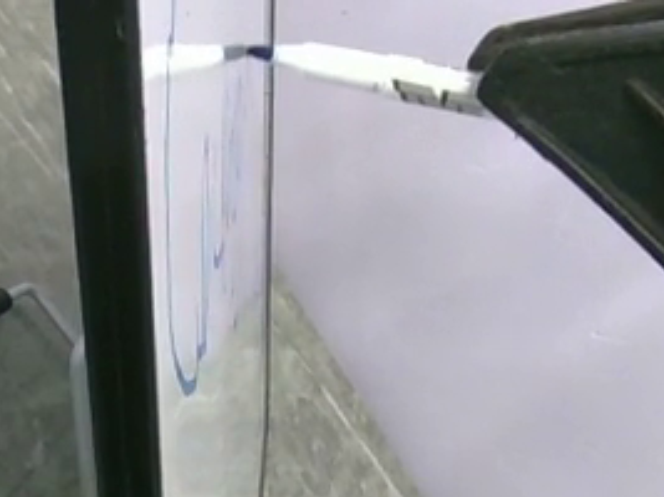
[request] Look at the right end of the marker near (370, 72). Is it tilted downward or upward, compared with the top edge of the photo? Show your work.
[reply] Ends: right (490, 97); left (250, 47)
Result: downward
